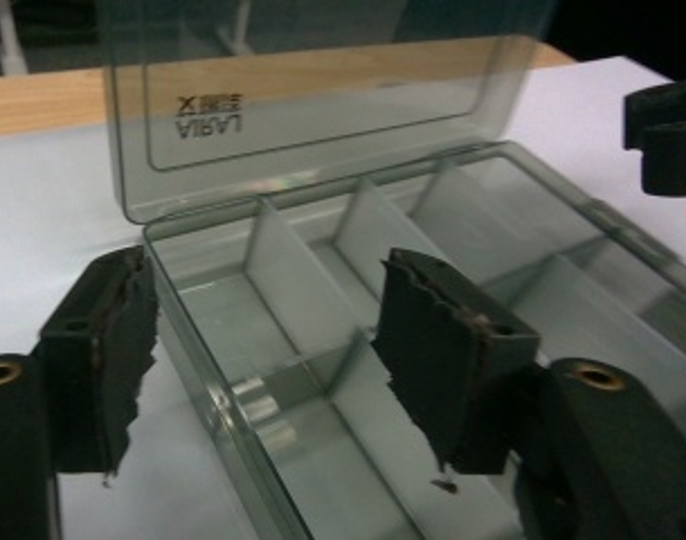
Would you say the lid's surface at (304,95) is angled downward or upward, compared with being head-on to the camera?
Down.
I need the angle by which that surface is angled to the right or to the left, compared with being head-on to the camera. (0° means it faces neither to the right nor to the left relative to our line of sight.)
Right by 36°.
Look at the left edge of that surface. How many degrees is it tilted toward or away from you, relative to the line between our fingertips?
Toward by 26°.
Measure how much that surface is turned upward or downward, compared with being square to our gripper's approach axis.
Down by 23°.
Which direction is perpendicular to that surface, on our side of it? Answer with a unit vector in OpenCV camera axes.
[0.59, 0.58, -0.56]
